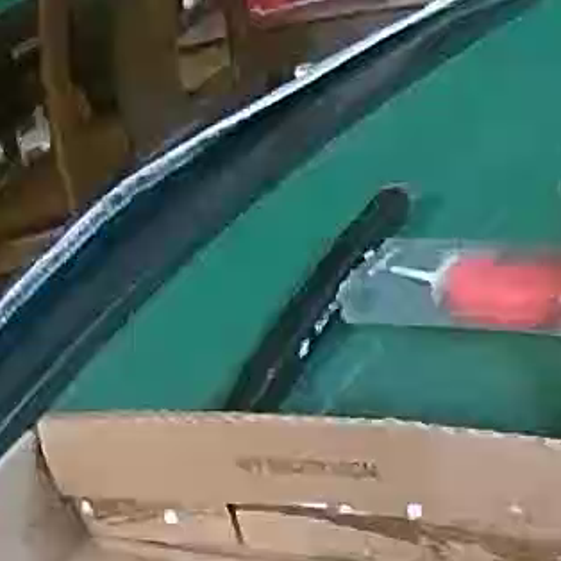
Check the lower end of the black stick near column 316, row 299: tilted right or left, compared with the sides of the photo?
left

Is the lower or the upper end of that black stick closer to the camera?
lower

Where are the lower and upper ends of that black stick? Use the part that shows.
column 240, row 420 and column 401, row 185

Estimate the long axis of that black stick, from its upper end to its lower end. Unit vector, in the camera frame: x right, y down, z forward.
x=-0.39, y=0.53, z=-0.75

